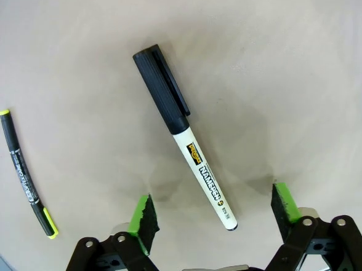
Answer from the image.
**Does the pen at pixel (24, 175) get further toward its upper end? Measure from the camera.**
no

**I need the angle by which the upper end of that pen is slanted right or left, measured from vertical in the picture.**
left by 22°

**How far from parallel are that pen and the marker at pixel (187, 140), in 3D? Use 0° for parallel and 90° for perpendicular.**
21°

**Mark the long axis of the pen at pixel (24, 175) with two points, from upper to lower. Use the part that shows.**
(4, 110) and (54, 237)

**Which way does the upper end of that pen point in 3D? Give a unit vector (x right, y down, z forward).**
(-0.07, -0.92, -0.37)

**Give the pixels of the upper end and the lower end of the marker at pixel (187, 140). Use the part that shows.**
(144, 49) and (231, 230)

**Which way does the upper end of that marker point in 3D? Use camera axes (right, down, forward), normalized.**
(-0.42, -0.85, -0.31)

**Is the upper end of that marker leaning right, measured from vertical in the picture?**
no

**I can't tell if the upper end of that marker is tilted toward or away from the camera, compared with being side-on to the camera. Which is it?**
toward

